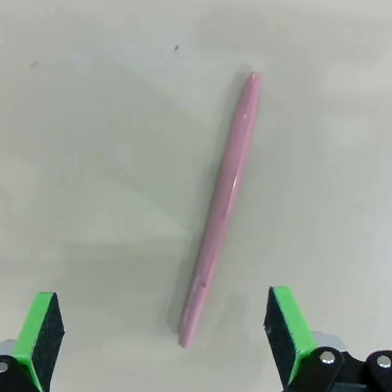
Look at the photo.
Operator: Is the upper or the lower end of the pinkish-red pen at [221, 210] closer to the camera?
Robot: upper
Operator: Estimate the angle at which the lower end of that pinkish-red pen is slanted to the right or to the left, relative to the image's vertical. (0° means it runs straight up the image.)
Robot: 15° left
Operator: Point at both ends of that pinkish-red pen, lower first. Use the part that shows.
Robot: [181, 346] and [255, 72]
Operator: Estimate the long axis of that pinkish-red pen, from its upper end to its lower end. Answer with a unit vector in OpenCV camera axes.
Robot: [-0.22, 0.91, 0.35]
